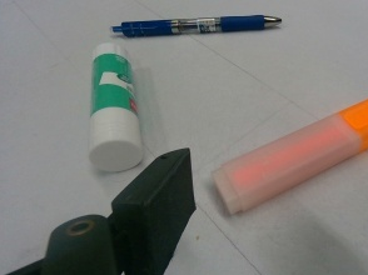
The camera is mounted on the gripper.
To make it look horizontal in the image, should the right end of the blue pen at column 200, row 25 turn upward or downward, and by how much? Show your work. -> Ends: right column 281, row 21; left column 111, row 30
Result: turn it 3° downward
